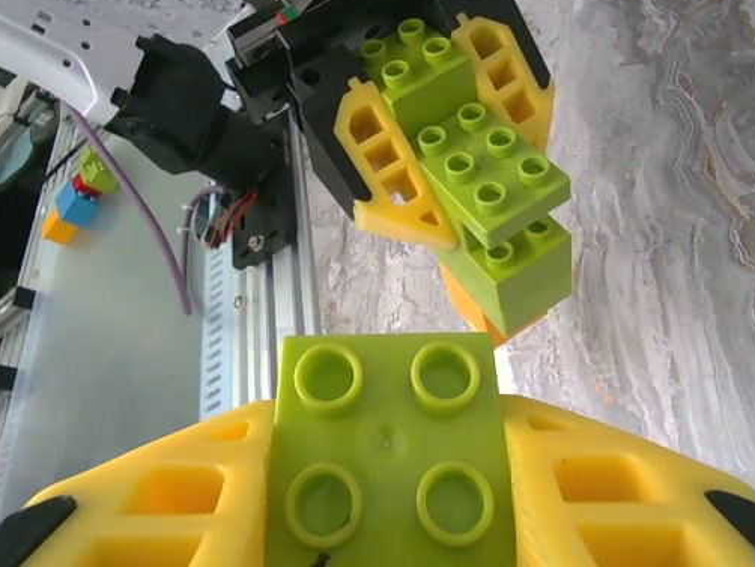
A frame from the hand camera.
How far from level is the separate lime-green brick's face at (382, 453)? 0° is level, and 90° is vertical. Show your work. Normal (right, down, forward): (-0.06, -0.48, -0.87)
Up: (-0.64, -0.31, -0.71)
Result: 36°
